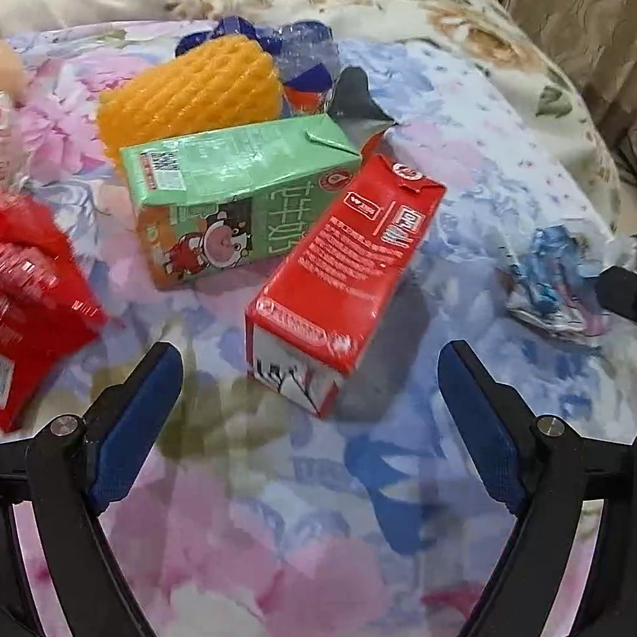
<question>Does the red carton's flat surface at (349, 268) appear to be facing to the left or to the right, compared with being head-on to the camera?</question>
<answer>To the right</answer>
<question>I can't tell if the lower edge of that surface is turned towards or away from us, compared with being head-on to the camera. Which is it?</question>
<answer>Towards us</answer>
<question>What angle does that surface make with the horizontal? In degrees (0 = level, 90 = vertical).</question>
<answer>3 degrees</answer>
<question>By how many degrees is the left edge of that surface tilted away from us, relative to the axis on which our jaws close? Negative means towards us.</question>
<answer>-8</answer>
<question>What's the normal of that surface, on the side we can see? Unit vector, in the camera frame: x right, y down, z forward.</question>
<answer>x=0.18, y=-0.43, z=-0.88</answer>
